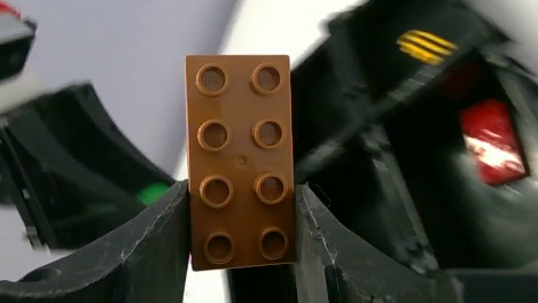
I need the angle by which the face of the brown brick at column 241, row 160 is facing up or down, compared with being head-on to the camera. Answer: 1 degree down
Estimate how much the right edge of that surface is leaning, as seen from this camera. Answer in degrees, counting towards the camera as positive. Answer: -5
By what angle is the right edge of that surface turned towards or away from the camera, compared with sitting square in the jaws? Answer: 8 degrees away
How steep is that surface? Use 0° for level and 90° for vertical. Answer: 61 degrees
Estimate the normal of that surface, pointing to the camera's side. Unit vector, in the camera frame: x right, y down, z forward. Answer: (0.15, 0.00, -0.99)
